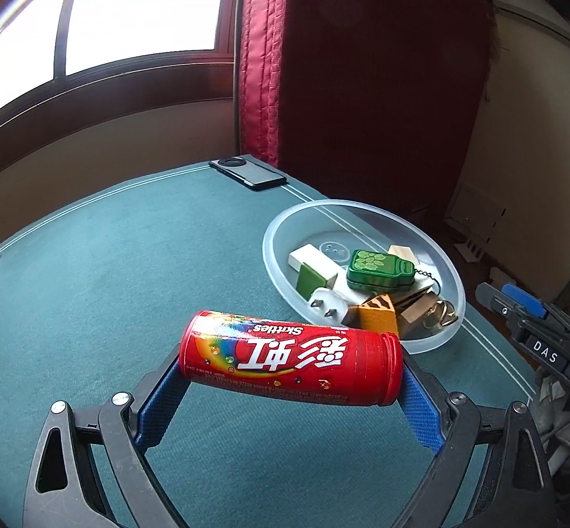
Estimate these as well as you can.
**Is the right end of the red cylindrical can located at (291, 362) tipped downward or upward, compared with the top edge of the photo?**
down

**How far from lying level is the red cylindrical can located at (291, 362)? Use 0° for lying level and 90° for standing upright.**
5°

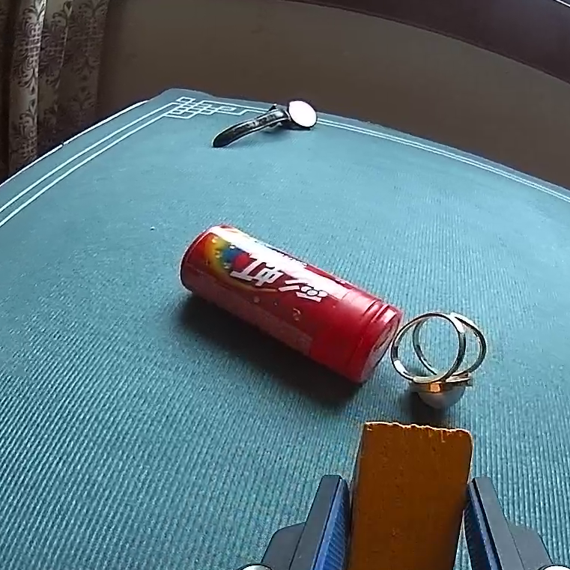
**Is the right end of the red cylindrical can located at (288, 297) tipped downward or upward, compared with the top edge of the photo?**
down

